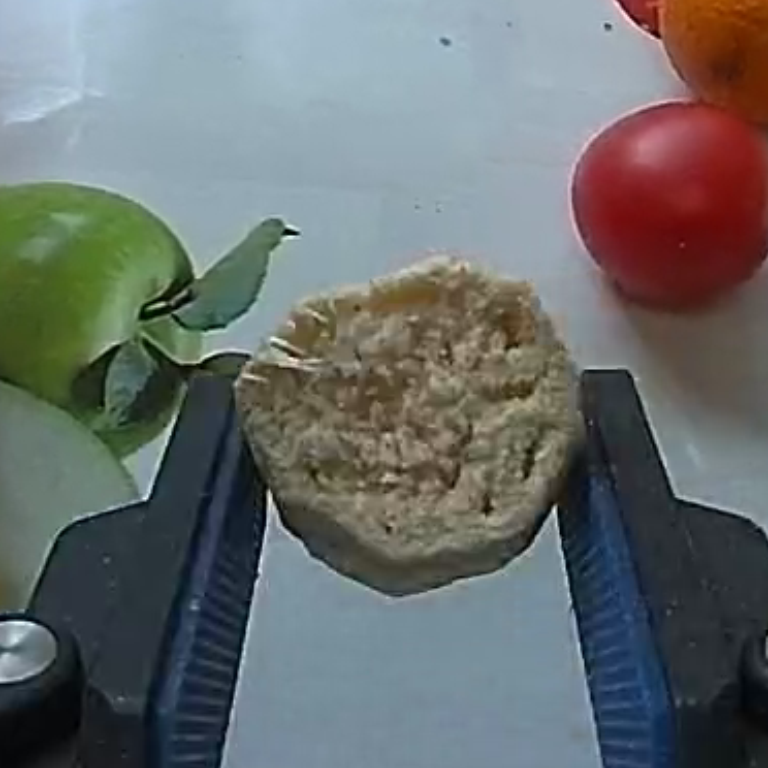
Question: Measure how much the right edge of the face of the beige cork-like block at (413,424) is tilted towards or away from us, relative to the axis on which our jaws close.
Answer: 2 degrees away

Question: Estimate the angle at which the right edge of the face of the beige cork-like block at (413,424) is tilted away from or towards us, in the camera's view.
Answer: 3 degrees away

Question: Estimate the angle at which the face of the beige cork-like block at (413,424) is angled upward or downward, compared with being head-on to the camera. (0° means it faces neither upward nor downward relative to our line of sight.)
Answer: 7 degrees up

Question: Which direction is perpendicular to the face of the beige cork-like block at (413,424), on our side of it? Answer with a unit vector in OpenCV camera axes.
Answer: (0.03, -0.16, -0.99)

